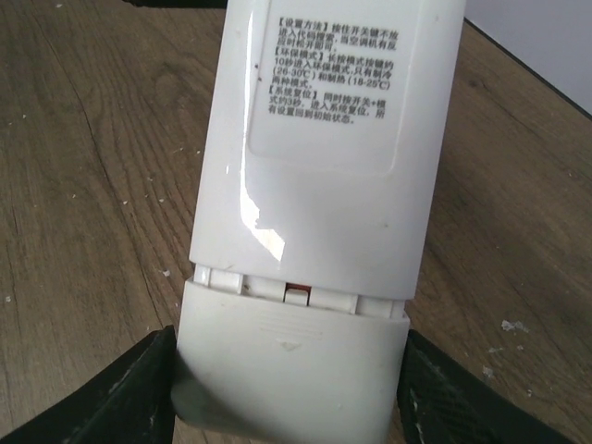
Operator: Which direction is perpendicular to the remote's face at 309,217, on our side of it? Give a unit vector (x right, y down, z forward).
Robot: x=-0.05, y=0.00, z=-1.00
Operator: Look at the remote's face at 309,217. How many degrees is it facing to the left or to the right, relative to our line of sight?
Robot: 1 degree to the left
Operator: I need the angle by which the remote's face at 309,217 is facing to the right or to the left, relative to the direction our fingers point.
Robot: 3 degrees to the left
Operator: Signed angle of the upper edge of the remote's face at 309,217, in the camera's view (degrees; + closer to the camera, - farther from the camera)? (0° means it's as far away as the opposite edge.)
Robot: -1
